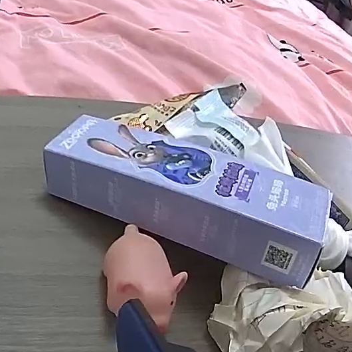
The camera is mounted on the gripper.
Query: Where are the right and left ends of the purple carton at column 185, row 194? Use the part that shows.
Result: column 322, row 248 and column 43, row 147
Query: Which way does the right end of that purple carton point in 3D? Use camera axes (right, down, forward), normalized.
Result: x=0.93, y=0.30, z=-0.24
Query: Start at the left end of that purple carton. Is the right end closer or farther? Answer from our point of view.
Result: Closer
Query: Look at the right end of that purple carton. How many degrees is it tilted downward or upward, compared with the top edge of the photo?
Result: Down by 20°
